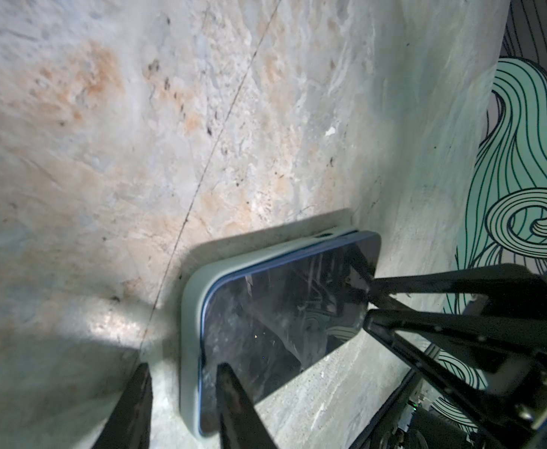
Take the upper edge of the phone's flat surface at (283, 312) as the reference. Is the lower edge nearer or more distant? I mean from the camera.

More distant.

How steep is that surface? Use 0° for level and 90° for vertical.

3°.

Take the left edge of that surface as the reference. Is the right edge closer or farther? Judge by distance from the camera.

Farther.

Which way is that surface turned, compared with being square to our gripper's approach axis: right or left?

Right.

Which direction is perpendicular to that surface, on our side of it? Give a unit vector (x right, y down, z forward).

[0.79, 0.15, -0.60]

